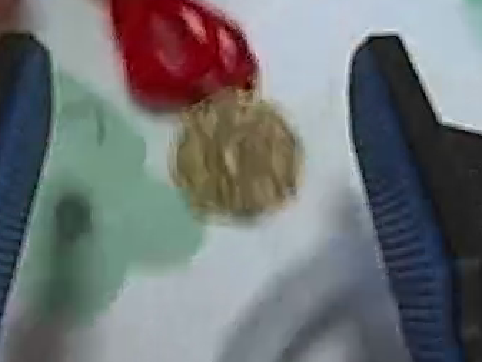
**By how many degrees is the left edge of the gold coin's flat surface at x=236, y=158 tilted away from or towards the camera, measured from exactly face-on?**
1 degree towards the camera

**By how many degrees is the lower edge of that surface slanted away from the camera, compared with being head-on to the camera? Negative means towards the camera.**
-15

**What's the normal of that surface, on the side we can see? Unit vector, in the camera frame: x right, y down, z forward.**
x=0.02, y=-0.23, z=-0.97

